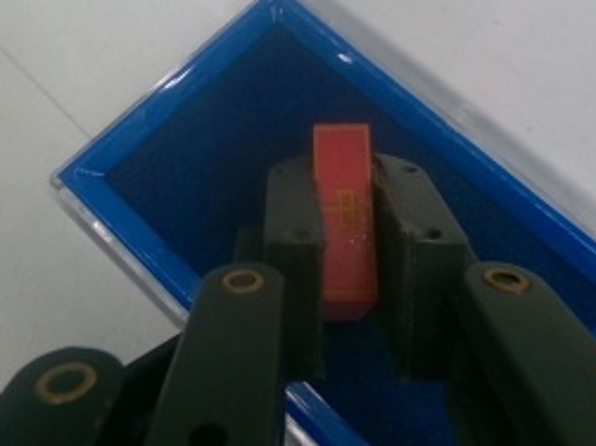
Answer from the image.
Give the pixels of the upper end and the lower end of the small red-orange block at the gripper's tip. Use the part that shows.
339,122 and 354,319
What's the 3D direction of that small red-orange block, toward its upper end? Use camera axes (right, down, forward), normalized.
[-0.04, -0.96, 0.29]
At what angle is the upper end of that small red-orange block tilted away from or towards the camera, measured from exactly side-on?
Away by 17°.
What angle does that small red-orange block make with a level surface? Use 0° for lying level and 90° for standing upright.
4°.
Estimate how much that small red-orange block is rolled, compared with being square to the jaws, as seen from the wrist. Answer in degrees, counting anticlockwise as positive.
3
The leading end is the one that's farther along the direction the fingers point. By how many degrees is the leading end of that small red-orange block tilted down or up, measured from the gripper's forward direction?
Up by 49°.
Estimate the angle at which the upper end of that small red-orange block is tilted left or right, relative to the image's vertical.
Left by 4°.
